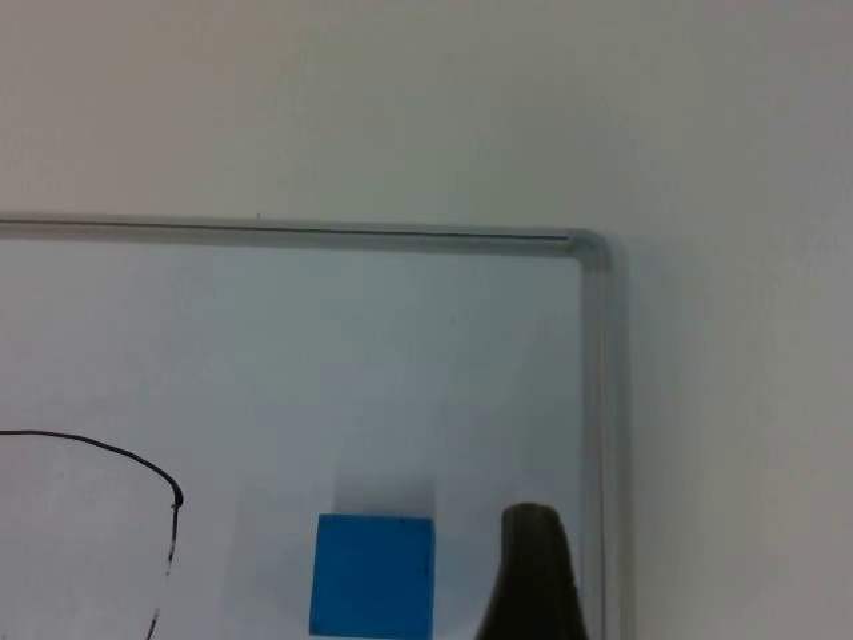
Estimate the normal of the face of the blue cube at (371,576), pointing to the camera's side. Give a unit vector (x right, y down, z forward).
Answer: x=-0.04, y=-0.40, z=-0.92
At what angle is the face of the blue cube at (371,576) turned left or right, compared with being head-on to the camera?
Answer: 6° left
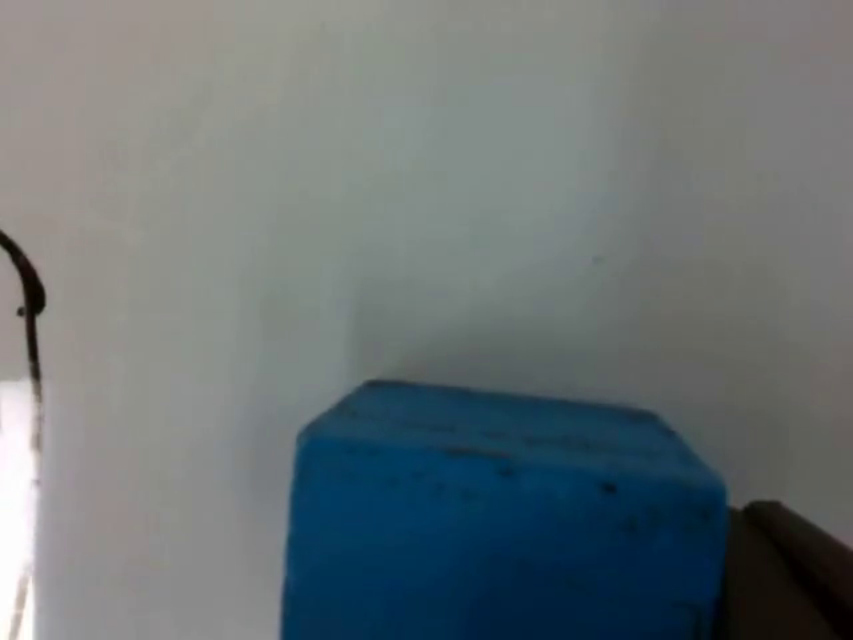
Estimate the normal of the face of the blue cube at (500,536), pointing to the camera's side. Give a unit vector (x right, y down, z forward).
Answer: x=-0.15, y=0.01, z=-0.99
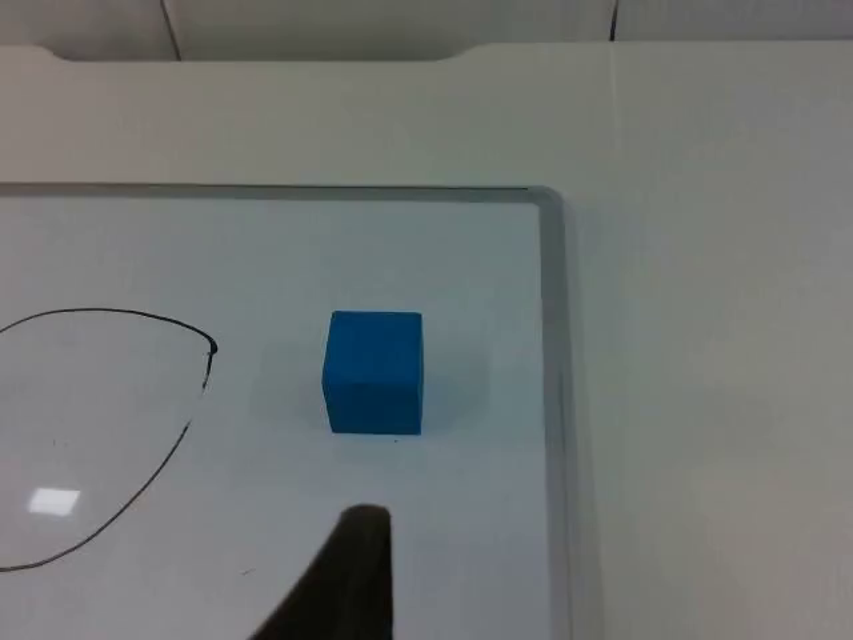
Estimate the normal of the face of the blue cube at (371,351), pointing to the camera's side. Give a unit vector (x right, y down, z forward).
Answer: x=-0.02, y=-0.66, z=-0.75
